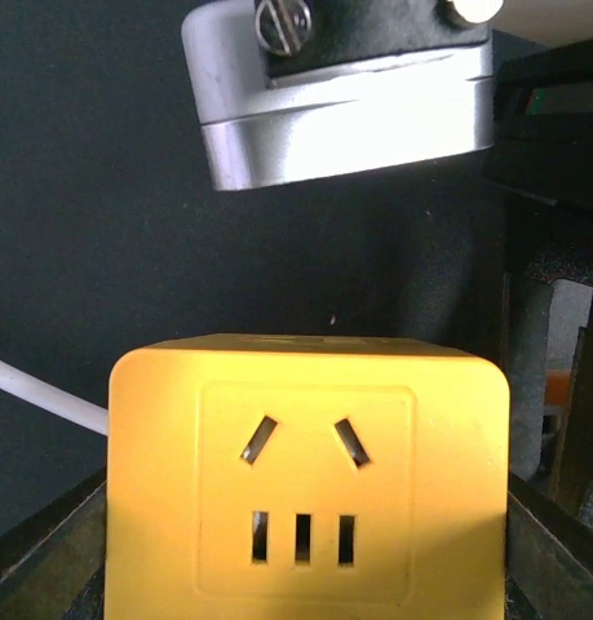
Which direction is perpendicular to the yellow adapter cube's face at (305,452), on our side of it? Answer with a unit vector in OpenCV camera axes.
(-0.05, -0.04, -1.00)
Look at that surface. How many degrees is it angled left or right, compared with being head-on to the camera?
2° left.
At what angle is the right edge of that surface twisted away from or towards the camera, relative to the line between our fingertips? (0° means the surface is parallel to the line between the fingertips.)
1° towards.
